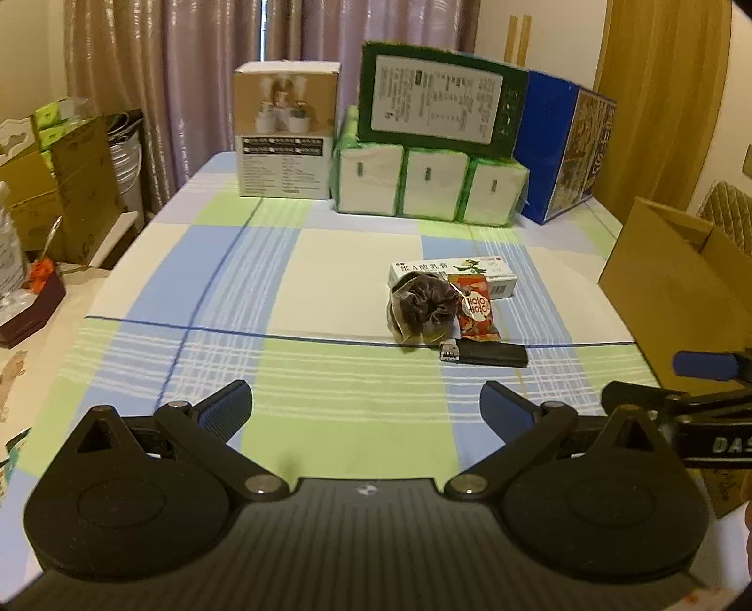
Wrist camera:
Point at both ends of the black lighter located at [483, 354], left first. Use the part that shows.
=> [438, 349] and [529, 358]
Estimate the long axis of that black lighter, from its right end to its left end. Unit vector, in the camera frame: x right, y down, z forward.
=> [-0.99, -0.12, 0.04]
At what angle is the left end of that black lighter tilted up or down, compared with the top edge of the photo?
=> 6° up
